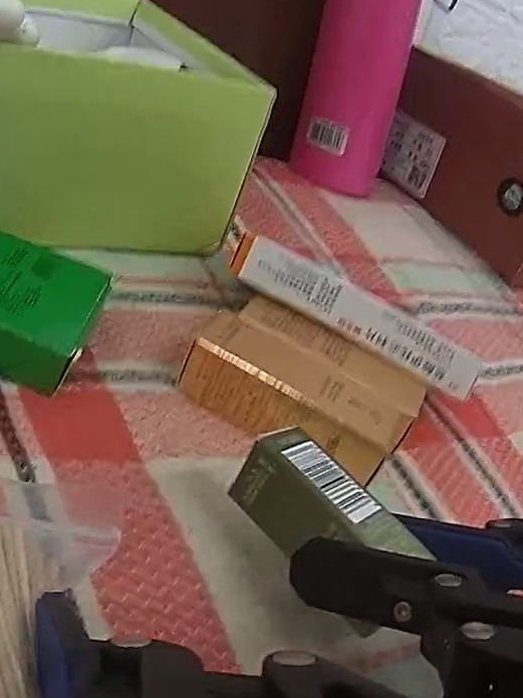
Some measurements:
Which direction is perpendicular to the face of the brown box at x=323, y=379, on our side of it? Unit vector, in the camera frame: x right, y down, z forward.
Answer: (0.38, -0.78, -0.50)
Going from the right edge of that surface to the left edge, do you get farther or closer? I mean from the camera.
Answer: Closer
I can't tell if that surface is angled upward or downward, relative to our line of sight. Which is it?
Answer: Upward
